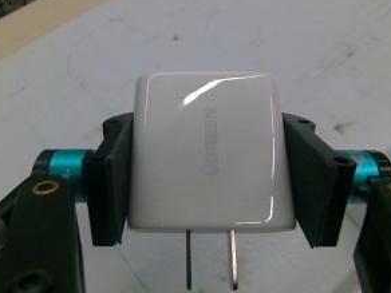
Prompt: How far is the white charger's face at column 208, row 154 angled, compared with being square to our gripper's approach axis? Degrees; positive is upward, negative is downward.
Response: 37

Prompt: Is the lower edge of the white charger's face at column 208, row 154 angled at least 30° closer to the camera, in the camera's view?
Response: no

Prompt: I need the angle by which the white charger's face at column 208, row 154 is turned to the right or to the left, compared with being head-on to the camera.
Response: 3° right

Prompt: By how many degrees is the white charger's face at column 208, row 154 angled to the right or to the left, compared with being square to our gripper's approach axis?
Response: 3° left

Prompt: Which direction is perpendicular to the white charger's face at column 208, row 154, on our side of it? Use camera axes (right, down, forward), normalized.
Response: x=0.00, y=-0.28, z=-0.96

